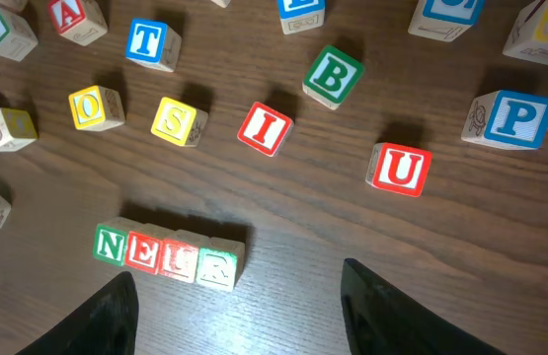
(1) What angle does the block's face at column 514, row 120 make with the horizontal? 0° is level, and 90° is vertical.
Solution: 1°.
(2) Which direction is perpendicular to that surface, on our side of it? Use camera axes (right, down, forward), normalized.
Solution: x=-0.10, y=0.07, z=-0.99
